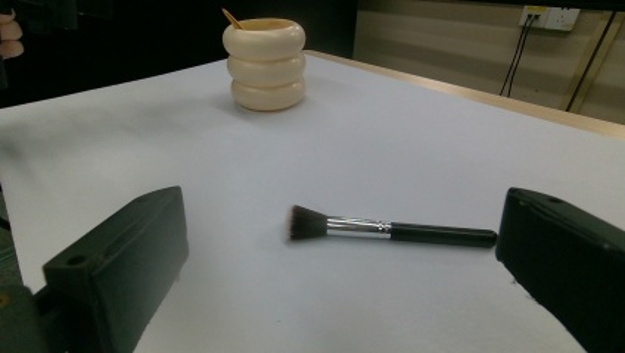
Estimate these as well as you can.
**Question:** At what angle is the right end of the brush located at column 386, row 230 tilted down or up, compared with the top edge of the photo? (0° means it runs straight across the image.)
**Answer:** down by 5 degrees

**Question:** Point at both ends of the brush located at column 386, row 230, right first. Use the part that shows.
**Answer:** column 496, row 239 and column 290, row 223

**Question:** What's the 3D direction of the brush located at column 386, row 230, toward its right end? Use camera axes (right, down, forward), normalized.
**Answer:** x=0.99, y=0.07, z=-0.10

